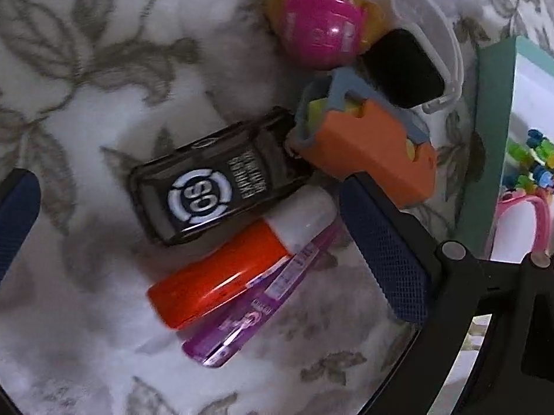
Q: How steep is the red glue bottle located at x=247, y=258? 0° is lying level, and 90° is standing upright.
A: 1°
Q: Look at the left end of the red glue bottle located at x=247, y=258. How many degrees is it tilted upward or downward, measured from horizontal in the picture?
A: downward by 35°
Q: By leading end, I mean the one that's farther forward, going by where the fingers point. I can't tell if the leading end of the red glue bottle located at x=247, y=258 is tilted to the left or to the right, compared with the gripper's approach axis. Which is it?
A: to the right
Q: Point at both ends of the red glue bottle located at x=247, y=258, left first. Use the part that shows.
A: x=158, y=314 and x=329, y=193
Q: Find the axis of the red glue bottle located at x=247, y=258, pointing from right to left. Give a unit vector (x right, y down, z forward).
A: x=-0.77, y=0.61, z=-0.18
